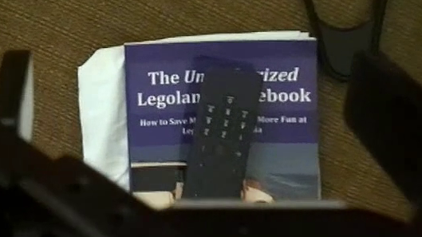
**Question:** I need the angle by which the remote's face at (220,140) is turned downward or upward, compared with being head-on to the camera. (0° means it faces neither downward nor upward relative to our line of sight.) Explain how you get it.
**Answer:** Normal (right, down, forward): x=0.11, y=0.30, z=-0.95
Result: 20 degrees down

